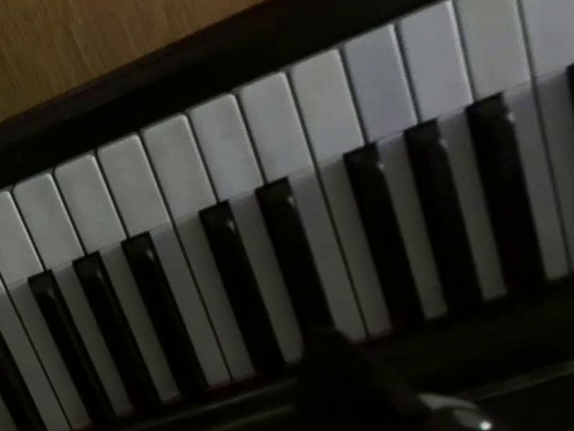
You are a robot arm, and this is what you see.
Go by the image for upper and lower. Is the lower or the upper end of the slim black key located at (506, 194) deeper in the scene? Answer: The lower end.
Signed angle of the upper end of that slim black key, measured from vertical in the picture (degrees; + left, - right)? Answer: 11
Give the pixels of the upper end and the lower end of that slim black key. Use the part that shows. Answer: (487, 97) and (525, 290)
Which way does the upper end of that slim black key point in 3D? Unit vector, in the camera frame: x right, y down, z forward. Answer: [-0.26, -0.91, -0.33]
